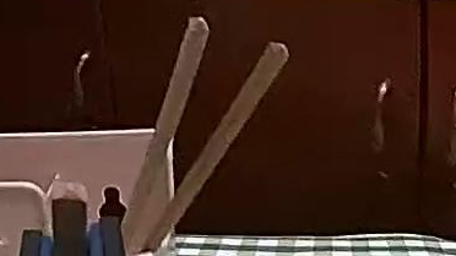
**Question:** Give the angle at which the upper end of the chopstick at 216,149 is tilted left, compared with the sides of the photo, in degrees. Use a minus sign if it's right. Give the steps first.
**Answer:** Ends: upper 282,44; lower 146,252
Result: -33

